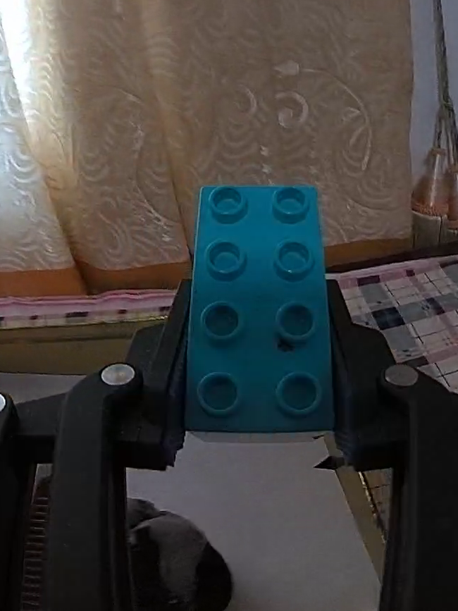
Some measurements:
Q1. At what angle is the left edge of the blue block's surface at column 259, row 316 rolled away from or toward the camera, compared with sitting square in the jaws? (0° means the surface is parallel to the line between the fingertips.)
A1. 0 deg

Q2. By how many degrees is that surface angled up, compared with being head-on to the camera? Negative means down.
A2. 18

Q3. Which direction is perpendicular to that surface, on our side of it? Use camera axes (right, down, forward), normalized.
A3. [-0.05, -0.34, -0.94]

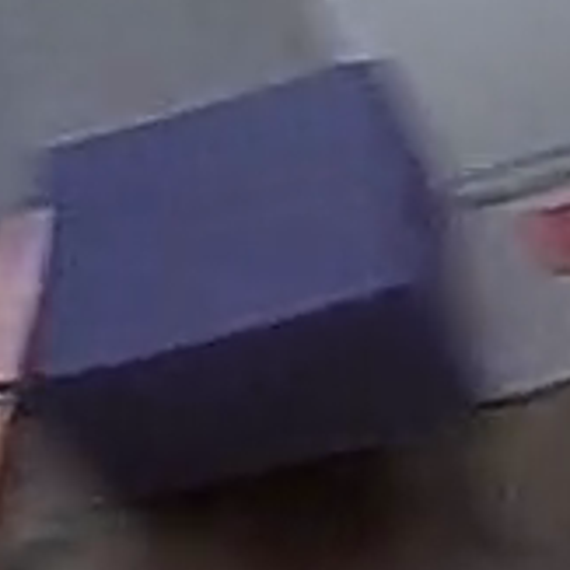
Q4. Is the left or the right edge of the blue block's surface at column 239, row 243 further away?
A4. Left

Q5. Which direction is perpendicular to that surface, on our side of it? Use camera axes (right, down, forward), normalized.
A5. [-0.36, -0.65, -0.67]

